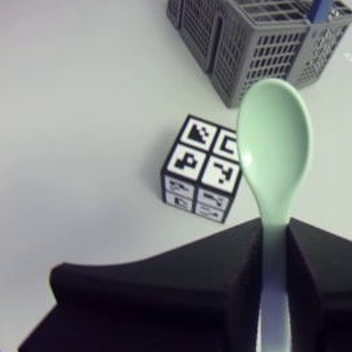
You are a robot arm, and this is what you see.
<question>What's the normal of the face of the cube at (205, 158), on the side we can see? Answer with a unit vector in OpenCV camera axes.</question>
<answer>(0.01, -0.45, -0.89)</answer>
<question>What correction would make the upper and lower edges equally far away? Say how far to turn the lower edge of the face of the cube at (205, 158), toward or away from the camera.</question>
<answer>Turn it 30° away from the camera</answer>
